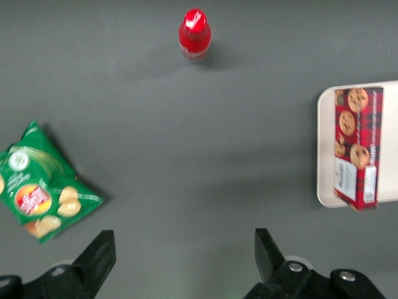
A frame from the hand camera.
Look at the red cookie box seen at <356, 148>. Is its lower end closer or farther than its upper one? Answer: farther
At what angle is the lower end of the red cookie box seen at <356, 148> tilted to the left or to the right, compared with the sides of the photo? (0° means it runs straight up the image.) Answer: 1° left
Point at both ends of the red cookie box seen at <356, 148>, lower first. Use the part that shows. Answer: <355, 209> and <358, 87>
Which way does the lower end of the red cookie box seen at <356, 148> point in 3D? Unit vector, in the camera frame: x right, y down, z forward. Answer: [0.11, 0.98, 0.19]
